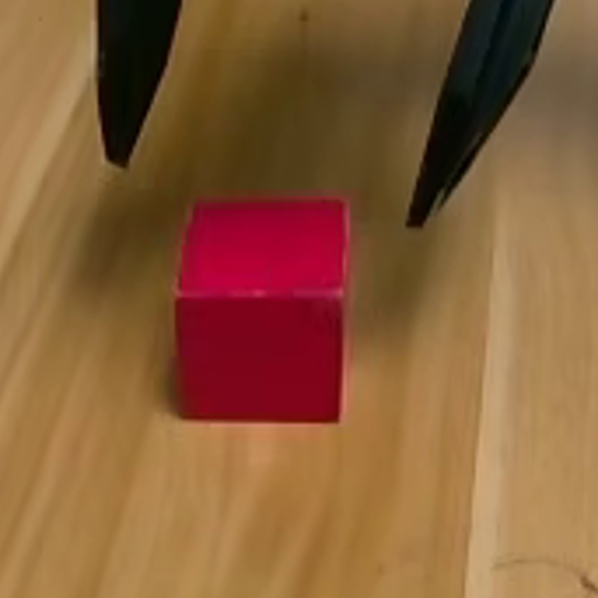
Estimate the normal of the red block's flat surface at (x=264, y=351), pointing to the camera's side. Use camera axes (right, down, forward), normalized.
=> [-0.07, 0.53, -0.84]
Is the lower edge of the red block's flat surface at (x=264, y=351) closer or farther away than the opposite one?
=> farther away
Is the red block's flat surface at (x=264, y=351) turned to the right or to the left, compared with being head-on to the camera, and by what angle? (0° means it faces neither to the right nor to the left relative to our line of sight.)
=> left by 6 degrees
